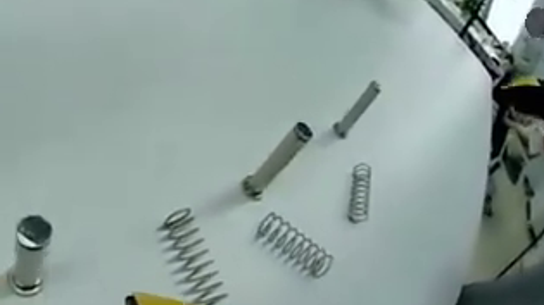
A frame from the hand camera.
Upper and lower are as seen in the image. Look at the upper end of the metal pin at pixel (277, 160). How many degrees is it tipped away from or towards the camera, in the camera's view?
Towards by 39 degrees
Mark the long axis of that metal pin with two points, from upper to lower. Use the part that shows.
(307, 125) and (246, 193)
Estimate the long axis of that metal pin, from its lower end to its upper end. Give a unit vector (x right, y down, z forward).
[0.53, -0.58, -0.62]
